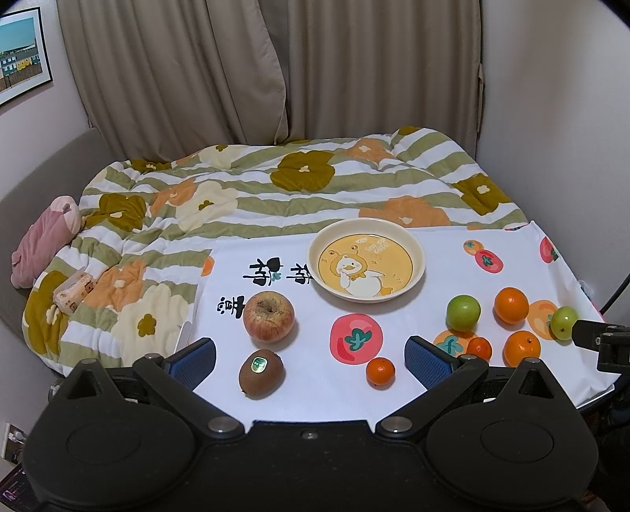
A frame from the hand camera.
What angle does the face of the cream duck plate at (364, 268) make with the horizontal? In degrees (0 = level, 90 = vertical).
1°
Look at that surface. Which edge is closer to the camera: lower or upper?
lower
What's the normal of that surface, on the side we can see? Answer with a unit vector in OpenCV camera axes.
[-0.09, -0.72, -0.68]
